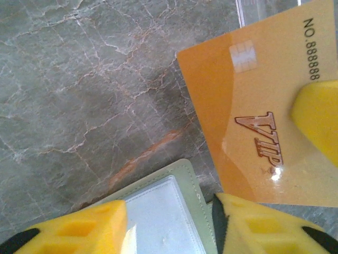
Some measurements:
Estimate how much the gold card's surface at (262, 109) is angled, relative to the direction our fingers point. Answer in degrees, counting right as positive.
-24

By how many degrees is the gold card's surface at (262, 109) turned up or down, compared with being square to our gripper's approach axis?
4° down

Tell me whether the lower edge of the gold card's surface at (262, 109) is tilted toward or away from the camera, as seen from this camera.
away

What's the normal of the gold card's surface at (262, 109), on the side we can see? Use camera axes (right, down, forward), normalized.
x=-0.41, y=0.46, z=-0.79

